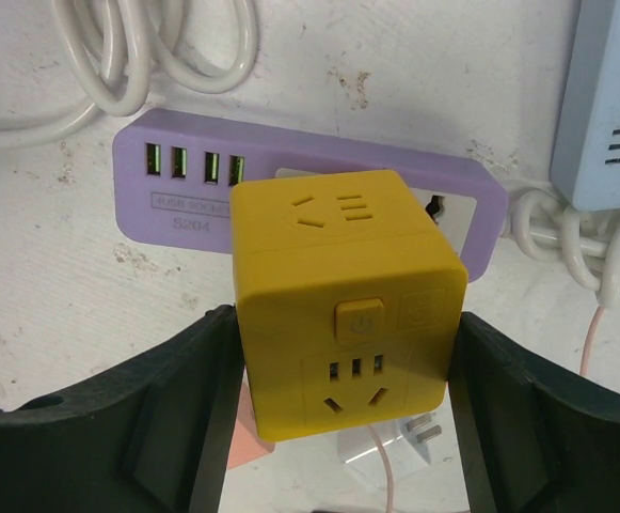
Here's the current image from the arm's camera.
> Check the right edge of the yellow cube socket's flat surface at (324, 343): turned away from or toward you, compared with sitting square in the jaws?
away
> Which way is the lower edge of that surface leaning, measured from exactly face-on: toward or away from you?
away
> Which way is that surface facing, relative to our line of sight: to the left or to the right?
right
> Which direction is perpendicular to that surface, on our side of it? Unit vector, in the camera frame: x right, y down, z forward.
x=0.12, y=0.53, z=-0.84
